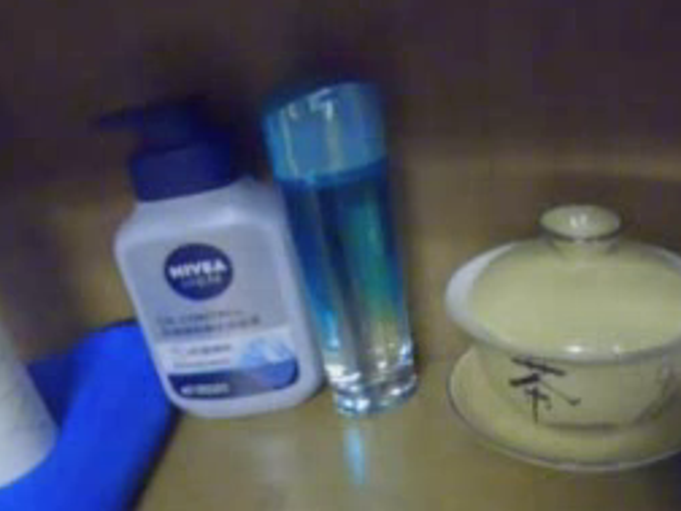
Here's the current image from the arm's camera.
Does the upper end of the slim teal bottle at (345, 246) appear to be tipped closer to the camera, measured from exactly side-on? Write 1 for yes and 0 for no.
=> 1
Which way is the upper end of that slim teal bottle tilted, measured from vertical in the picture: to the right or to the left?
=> left
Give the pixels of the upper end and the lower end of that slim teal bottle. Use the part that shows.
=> (314, 83) and (377, 412)
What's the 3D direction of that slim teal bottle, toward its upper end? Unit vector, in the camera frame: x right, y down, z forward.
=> [-0.15, -0.89, -0.43]
